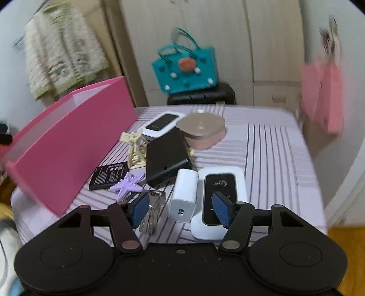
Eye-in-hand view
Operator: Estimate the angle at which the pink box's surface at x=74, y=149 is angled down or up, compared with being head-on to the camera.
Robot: 3 degrees down.
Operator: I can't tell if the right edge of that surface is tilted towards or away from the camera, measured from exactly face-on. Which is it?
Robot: Away from the camera.
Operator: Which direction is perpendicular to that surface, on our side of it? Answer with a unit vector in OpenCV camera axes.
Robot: [0.94, 0.05, -0.33]
